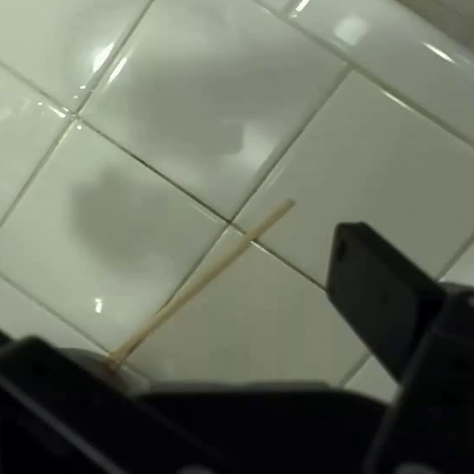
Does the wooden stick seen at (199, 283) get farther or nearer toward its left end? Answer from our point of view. Farther
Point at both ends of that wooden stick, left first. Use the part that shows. (107, 365) and (293, 200)
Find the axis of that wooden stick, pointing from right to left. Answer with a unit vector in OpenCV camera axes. [-0.73, 0.68, 0.07]
